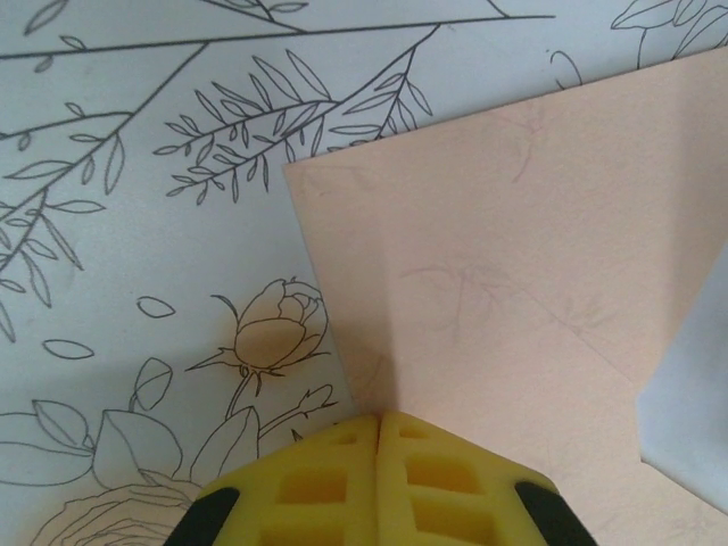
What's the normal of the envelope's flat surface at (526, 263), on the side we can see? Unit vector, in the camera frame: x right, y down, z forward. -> [0.24, 0.22, -0.95]
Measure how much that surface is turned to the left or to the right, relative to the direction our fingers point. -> To the right by 15 degrees.
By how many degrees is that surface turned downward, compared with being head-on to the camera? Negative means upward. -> 14
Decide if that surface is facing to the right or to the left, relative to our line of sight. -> To the right.
